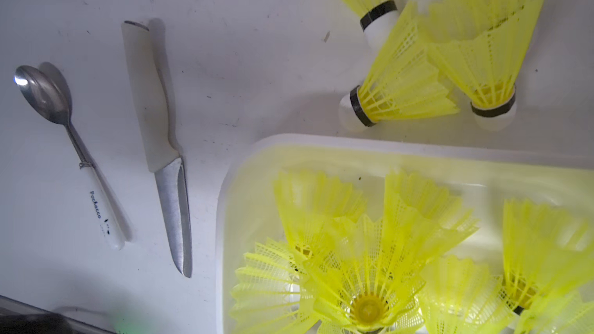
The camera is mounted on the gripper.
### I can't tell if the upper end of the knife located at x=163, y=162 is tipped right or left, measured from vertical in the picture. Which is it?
left

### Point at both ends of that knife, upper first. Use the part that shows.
x=131, y=21 and x=190, y=277

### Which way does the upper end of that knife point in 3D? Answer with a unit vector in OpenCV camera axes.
[-0.11, -0.99, -0.03]

